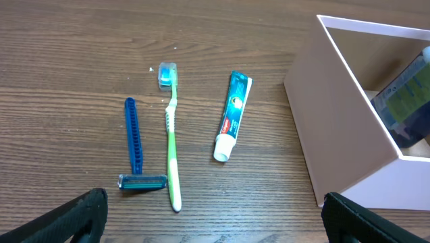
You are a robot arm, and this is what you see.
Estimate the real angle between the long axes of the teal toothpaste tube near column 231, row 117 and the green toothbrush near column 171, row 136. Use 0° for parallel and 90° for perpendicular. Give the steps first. Ends: lower column 220, row 161; upper column 243, row 73
Axis, upper to lower (right, down, forward): [-0.23, 0.72, -0.66]
Other ends: upper column 169, row 63; lower column 174, row 212
Other axis, lower to upper: [-0.14, -0.80, 0.58]
Result: 22°.
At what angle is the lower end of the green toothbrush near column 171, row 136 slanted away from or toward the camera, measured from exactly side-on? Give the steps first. Ends: lower column 174, row 212; upper column 169, row 63
Axis, upper to lower (right, down, forward): [0.14, 0.80, -0.58]
Result: Toward by 37°.
